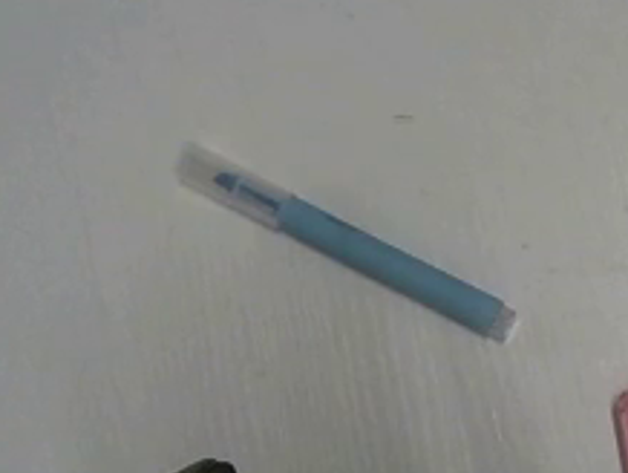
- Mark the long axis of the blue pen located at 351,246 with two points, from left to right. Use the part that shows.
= 179,160 and 512,327
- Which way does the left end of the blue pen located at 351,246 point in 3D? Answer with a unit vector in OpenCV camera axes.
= [-0.83, -0.42, 0.37]
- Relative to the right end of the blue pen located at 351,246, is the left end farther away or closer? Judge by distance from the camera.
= farther away
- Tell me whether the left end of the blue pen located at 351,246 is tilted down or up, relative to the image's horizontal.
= up
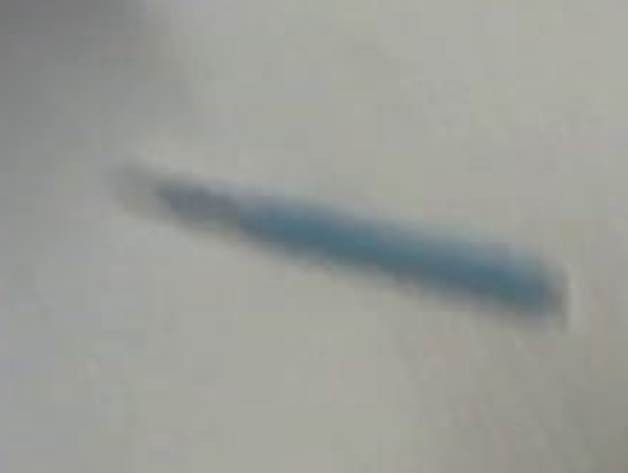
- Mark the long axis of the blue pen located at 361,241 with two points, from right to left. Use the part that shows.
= 567,293 and 126,182
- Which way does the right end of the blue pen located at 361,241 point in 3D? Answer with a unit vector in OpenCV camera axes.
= [0.86, 0.19, -0.48]
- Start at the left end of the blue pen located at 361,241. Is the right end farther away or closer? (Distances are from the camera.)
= closer
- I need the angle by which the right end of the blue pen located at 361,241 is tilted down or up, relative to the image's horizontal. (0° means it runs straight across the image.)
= 14° down
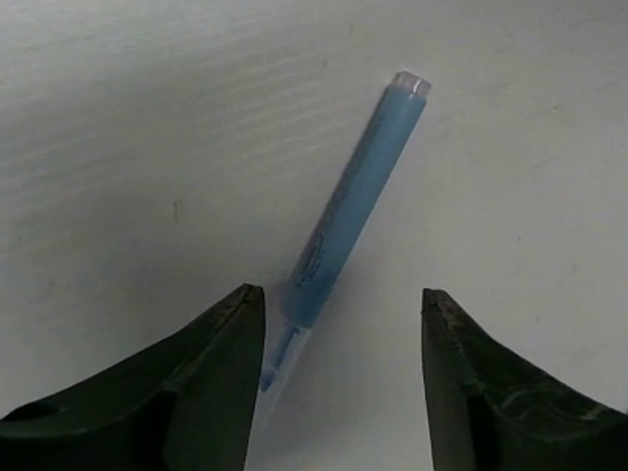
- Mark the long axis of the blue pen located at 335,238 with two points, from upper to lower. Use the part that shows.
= 415,75 and 254,403
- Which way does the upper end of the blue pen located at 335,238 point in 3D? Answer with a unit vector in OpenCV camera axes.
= [0.42, -0.87, -0.25]
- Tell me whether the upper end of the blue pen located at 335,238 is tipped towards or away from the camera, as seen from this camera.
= towards
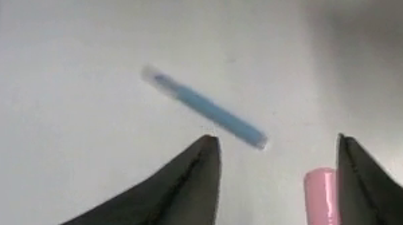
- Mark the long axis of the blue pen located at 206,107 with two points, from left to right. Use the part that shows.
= 143,70 and 266,143
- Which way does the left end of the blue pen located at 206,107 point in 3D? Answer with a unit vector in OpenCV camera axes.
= [-0.78, -0.48, 0.40]
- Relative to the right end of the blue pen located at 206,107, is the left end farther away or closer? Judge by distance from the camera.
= farther away
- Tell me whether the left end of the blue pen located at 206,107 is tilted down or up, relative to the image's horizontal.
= up
